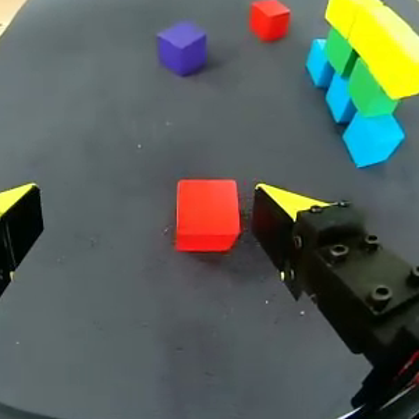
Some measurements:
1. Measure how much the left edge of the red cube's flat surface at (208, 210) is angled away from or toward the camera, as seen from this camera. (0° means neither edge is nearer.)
5° toward the camera
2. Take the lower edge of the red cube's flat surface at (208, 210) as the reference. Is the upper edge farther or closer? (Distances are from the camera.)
farther
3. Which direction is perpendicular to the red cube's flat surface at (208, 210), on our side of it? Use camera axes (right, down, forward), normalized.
x=0.08, y=-0.38, z=-0.92
